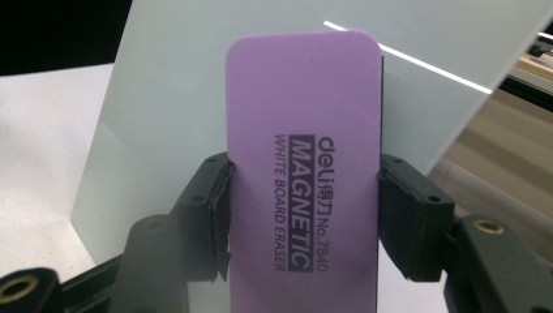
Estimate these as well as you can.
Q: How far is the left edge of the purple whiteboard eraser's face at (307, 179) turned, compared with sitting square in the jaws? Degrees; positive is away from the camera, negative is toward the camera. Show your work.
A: Normal (right, down, forward): [-0.14, 0.06, -0.99]
Line between the fingertips: [1.00, 0.01, 0.01]
Result: 8
